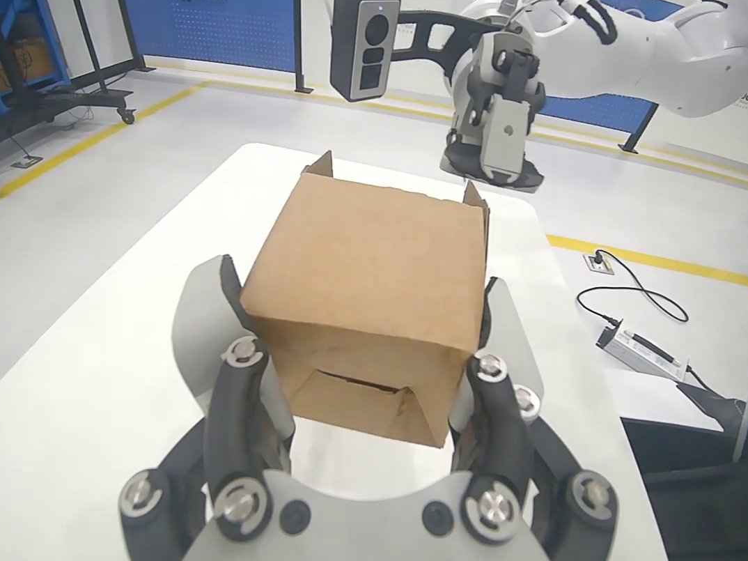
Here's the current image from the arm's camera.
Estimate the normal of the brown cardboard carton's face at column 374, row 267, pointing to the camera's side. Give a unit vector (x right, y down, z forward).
[0.09, -0.60, -0.80]
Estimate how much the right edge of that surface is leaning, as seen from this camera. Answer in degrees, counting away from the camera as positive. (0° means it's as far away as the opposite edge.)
7
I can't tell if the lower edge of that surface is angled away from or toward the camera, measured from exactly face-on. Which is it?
toward
